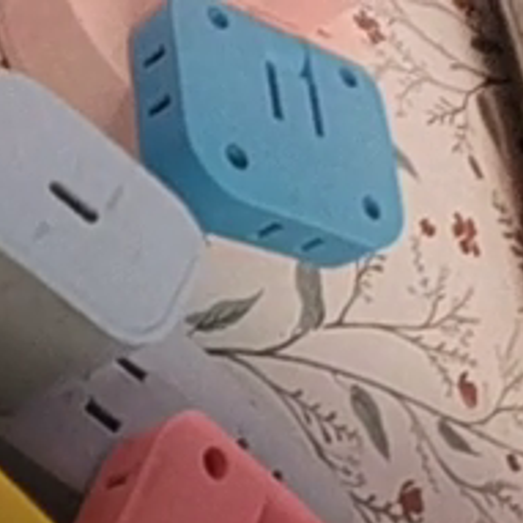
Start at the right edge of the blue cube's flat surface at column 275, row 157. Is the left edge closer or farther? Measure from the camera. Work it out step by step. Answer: Normal (right, down, forward): x=0.67, y=-0.34, z=-0.66
Result: closer
